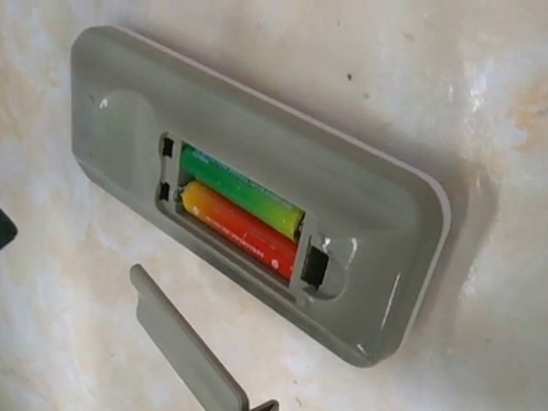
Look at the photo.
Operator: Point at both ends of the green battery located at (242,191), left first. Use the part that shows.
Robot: (179,153) and (302,228)
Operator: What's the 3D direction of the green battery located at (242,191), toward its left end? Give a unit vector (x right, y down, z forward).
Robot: x=-0.70, y=-0.42, z=0.58
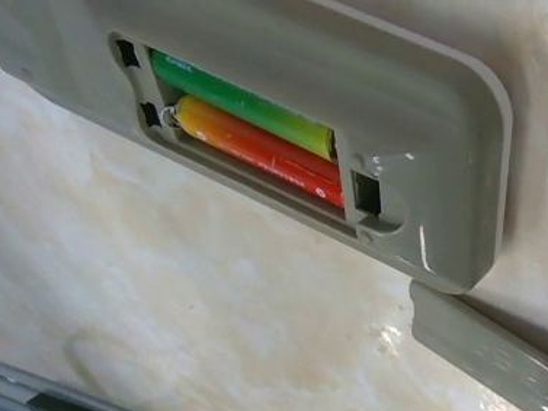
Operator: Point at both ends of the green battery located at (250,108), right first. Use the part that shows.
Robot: (337,148) and (148,60)
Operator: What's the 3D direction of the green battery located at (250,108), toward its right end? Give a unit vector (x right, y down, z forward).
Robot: x=0.69, y=0.35, z=-0.63
